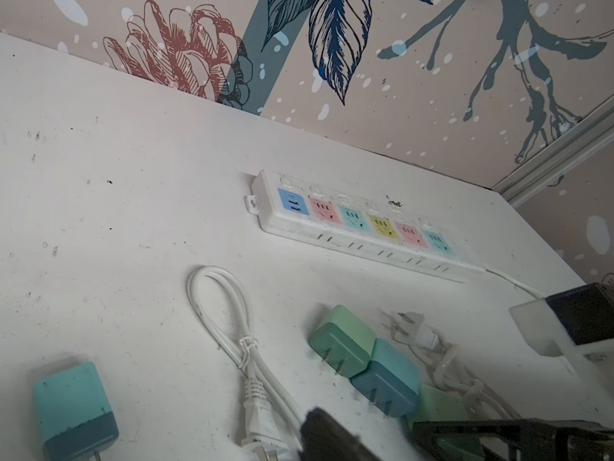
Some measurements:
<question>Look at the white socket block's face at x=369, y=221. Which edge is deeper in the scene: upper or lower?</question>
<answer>upper</answer>
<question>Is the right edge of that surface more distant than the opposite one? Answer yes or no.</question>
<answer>yes</answer>
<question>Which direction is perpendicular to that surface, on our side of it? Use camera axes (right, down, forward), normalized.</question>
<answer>(0.57, -0.63, -0.52)</answer>
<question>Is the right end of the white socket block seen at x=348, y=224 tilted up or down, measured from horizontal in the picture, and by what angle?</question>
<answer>down by 17°</answer>
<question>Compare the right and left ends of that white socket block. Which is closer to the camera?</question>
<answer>left</answer>
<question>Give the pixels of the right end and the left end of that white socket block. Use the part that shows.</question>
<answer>x=486, y=266 and x=248, y=193</answer>
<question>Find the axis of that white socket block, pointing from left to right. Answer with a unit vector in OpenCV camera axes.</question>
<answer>(0.78, 0.24, 0.57)</answer>
